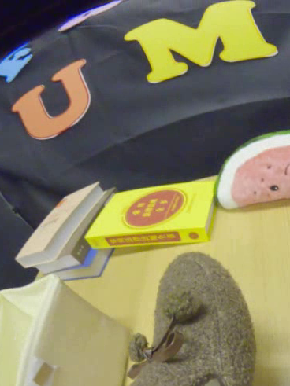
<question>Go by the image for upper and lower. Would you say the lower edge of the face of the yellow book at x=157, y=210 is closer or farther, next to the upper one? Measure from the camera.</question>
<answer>closer</answer>
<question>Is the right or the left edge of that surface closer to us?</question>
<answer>the right edge</answer>
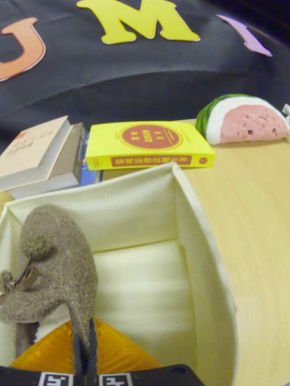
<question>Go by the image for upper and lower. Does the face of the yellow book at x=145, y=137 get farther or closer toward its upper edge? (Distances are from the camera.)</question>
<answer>farther</answer>
